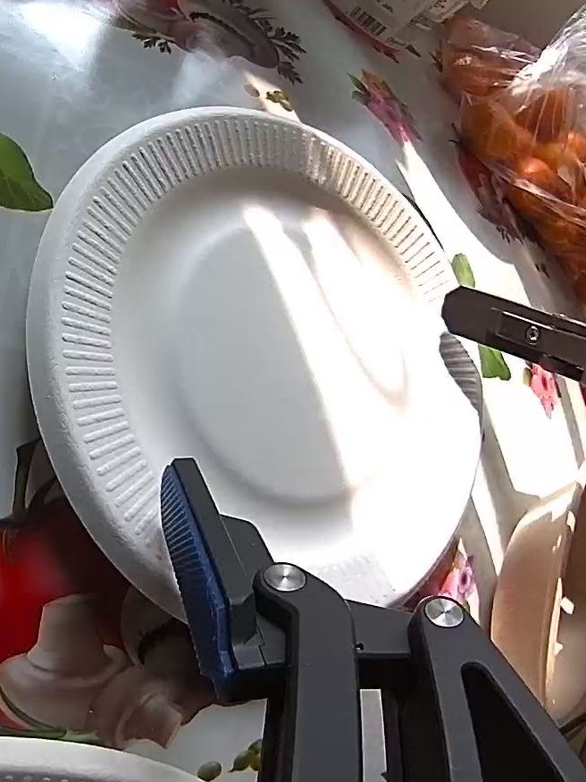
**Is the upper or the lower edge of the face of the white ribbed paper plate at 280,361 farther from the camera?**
Upper.

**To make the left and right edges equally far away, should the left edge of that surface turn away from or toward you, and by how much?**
Turn it 37° away from me.

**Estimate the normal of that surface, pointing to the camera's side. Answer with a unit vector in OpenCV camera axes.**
(0.60, -0.17, -0.78)

